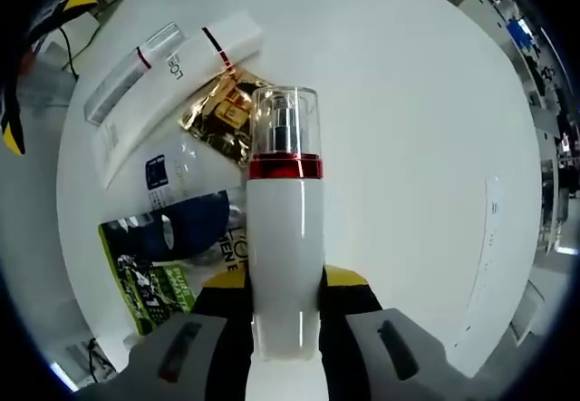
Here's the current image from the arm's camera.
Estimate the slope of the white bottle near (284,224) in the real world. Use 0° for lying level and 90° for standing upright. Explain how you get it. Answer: Ends: lower (285,359); upper (283,87)
Axis, upper to lower (right, down, forward): (0.01, 1.00, -0.02)
Up: (0.07, 0.04, -1.00)
Result: 3°
